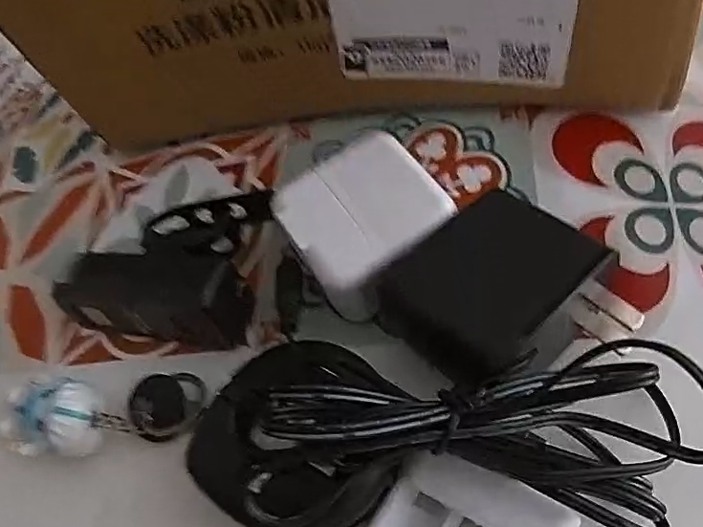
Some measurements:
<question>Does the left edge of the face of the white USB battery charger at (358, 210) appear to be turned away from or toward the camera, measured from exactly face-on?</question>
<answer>Away</answer>
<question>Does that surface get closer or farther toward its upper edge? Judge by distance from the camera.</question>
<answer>Farther</answer>
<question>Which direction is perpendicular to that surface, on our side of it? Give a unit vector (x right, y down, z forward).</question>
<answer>[-0.23, -0.48, -0.85]</answer>
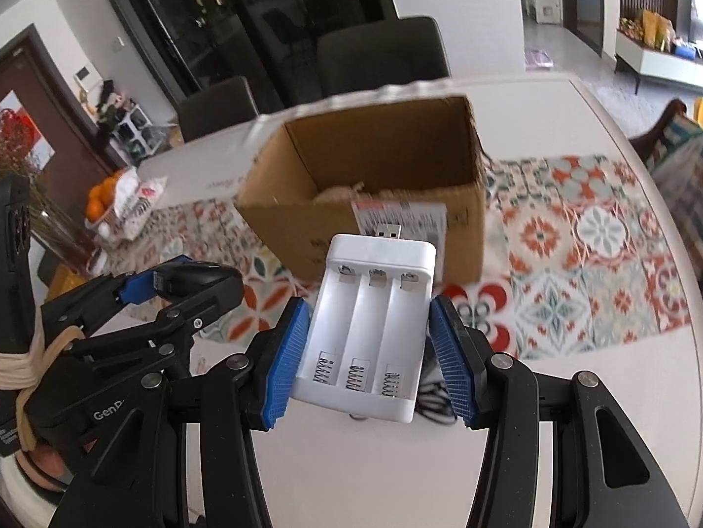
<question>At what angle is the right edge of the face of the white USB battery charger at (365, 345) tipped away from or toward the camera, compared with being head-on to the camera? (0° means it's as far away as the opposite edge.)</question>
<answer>7° toward</answer>
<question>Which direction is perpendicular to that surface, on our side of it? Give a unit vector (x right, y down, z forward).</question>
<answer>[-0.15, -0.39, -0.91]</answer>
